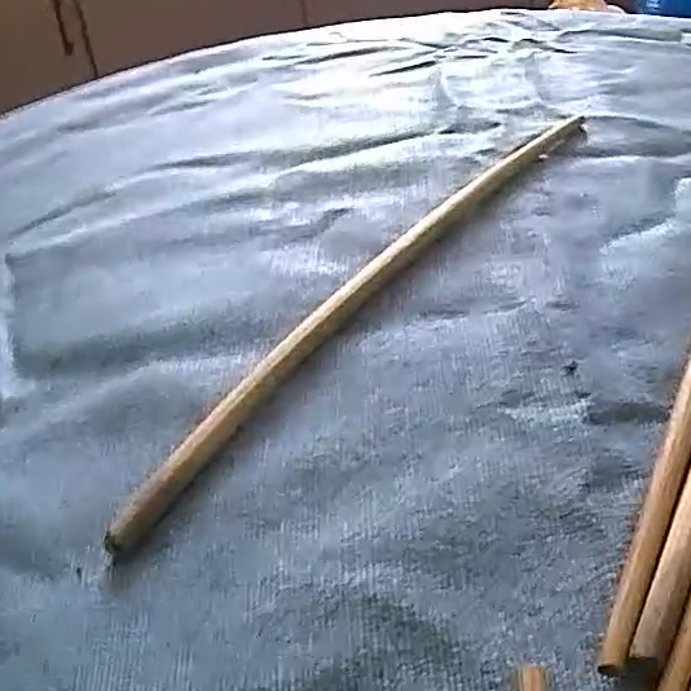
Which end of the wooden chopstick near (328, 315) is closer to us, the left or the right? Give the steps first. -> Ends: right (582, 117); left (110, 553)
Axis, left to right (right, down, forward): [0.57, -0.58, 0.58]
Result: left
